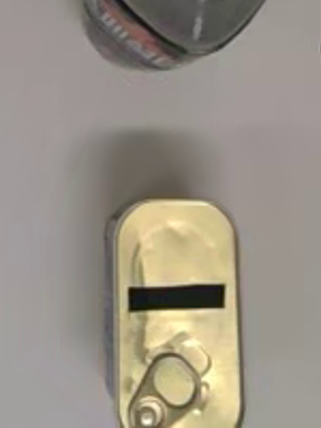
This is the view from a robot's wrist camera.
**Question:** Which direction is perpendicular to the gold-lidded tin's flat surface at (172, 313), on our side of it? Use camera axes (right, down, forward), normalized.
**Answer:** (0.16, 0.05, -0.99)

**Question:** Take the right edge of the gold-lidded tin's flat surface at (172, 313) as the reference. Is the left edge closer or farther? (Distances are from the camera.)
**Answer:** closer

